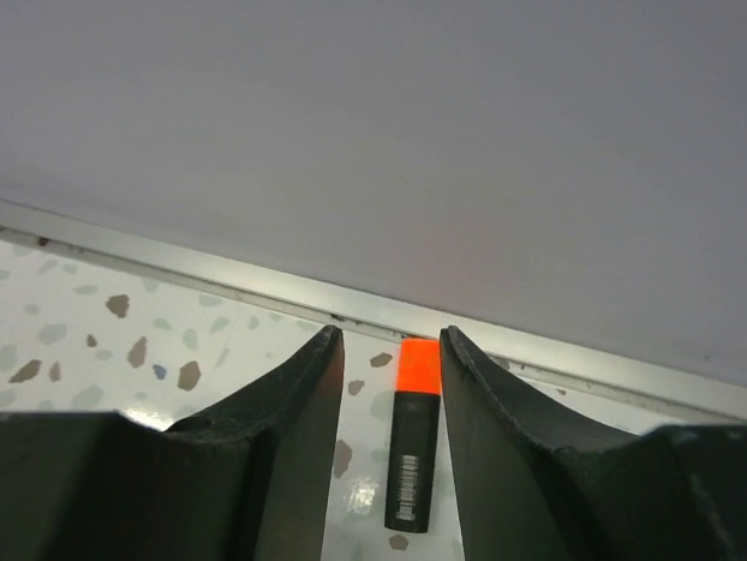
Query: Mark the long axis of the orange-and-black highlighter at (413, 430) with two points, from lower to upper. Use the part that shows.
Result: (405, 531) and (420, 339)
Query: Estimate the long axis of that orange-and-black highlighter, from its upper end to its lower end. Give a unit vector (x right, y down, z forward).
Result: [-0.11, 0.89, -0.44]
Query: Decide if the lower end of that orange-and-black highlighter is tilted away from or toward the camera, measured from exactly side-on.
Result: Toward
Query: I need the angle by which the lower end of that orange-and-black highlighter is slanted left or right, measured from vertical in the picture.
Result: 4° left
